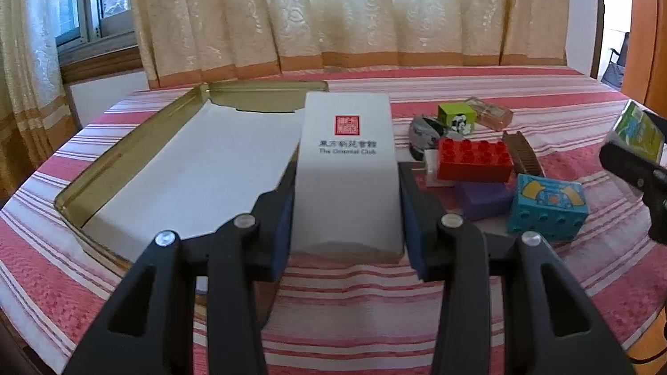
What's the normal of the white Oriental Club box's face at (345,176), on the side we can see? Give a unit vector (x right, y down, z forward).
(-0.01, -0.36, -0.93)

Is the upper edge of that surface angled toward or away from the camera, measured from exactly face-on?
away

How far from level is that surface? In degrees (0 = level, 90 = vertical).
27 degrees

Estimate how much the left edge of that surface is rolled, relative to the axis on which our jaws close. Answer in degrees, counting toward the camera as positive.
1

